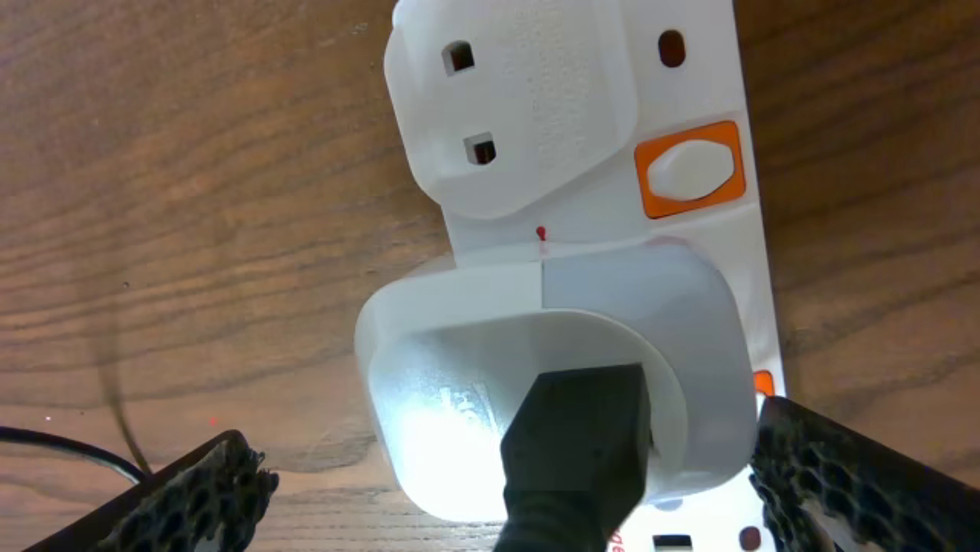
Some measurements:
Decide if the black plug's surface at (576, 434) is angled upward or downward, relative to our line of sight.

up

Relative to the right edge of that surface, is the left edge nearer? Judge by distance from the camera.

no

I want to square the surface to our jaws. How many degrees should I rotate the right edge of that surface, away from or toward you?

turn it 11° away from me

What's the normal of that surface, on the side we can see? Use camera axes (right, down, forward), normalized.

(-0.18, -0.97, -0.18)

